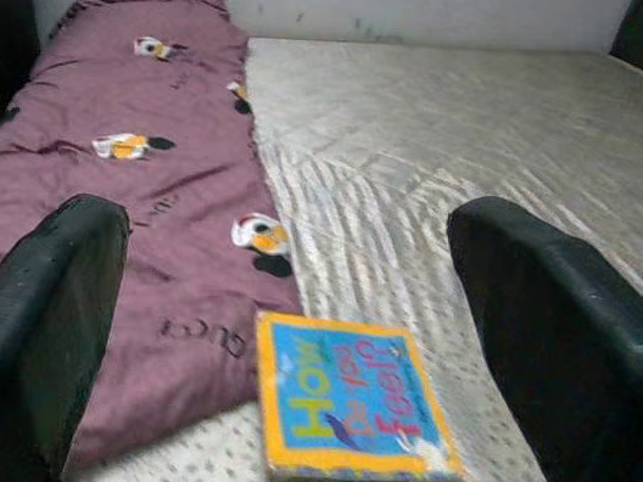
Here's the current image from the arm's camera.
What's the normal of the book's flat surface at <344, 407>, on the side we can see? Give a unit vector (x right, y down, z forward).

(0.33, -0.73, -0.59)

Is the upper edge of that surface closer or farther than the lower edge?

farther

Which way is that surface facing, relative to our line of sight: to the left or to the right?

to the right

